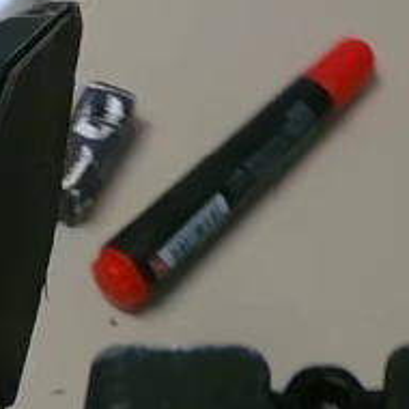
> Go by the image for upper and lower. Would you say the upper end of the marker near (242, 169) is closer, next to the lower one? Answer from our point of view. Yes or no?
No.
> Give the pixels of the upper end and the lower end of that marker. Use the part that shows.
(367, 44) and (110, 302)
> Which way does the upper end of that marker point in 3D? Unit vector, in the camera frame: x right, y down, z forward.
[0.63, -0.61, 0.47]
